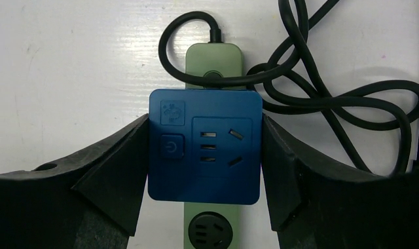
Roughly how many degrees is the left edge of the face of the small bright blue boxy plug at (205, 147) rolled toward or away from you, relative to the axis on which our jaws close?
2 deg away
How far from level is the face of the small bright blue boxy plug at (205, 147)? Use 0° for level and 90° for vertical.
5 deg
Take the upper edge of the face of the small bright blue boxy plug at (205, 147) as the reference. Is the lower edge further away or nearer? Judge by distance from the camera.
Further away
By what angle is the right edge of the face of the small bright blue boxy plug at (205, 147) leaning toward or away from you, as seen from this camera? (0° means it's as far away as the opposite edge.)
5 deg toward
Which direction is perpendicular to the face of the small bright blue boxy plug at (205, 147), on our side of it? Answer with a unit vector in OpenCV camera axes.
[-0.06, 0.13, -0.99]
